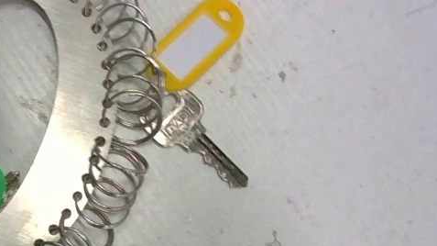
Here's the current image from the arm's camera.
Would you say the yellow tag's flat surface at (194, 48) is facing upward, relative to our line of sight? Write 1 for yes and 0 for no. 1
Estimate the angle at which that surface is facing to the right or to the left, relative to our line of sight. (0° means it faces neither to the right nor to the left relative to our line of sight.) 19 degrees right
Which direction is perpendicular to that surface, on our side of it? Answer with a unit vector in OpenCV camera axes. x=0.36, y=-0.26, z=-0.90
